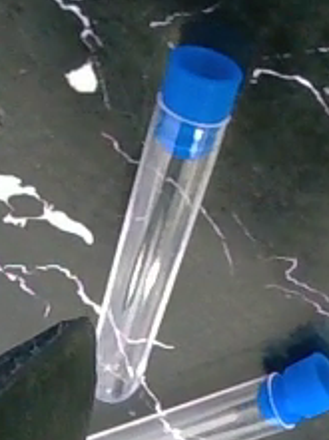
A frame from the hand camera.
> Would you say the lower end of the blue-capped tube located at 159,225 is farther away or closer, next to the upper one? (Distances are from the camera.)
Farther away.
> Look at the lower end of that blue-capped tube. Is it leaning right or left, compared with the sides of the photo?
Left.
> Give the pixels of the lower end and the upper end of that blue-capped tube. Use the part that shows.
106,402 and 211,50
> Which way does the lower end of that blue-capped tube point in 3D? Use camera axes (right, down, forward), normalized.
(-0.22, 0.72, 0.66)
